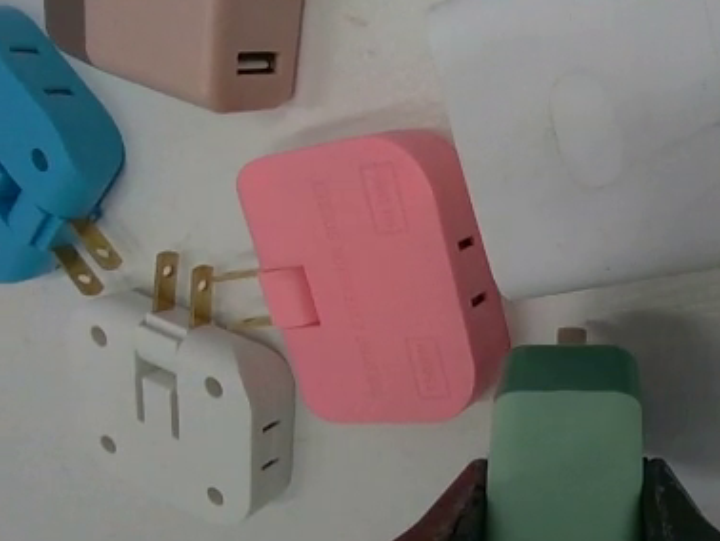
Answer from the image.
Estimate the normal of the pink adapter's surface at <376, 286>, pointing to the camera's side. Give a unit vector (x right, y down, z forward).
[-0.61, 0.26, -0.75]
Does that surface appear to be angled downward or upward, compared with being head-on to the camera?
Down.
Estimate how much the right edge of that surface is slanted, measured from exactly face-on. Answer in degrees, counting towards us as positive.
38
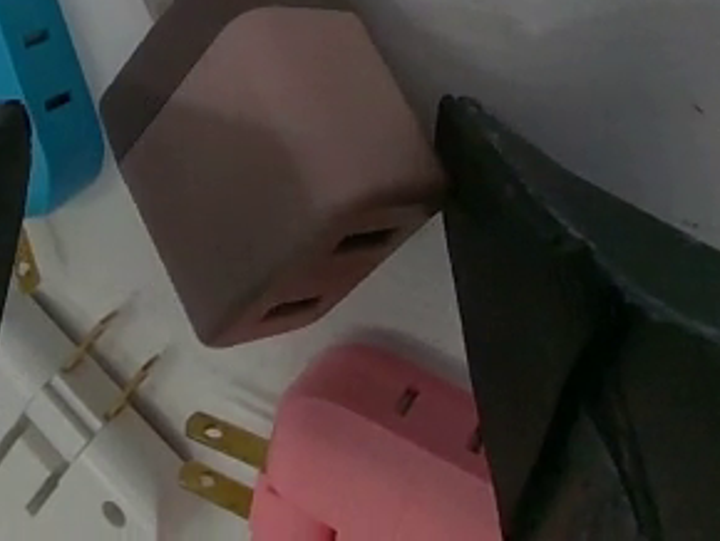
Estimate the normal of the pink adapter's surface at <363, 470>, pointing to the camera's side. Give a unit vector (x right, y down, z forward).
[-0.43, 0.45, -0.78]
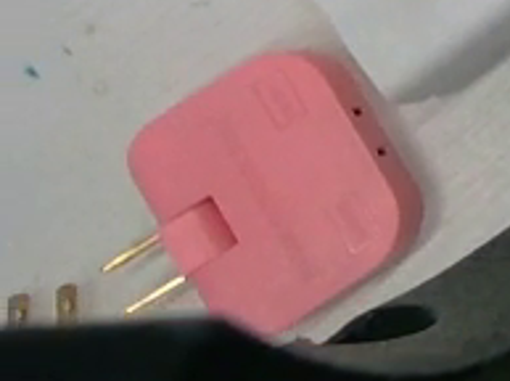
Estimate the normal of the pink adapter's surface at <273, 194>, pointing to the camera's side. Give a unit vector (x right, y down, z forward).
[-0.46, 0.10, -0.88]
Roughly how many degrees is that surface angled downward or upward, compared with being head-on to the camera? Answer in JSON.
{"direction": "down", "degrees": 6}
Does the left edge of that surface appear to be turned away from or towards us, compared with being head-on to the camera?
Away.
